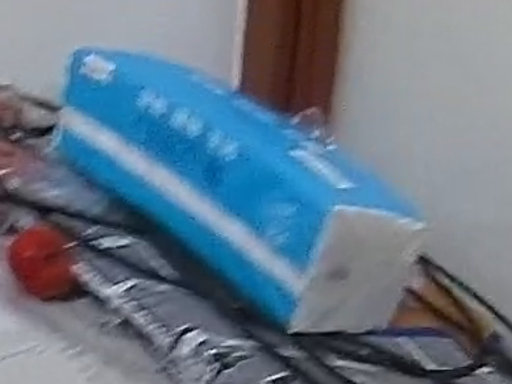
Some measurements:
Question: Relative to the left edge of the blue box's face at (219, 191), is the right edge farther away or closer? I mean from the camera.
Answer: Closer

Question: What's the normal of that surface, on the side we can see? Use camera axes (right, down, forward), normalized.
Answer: x=-0.60, y=-0.02, z=-0.80

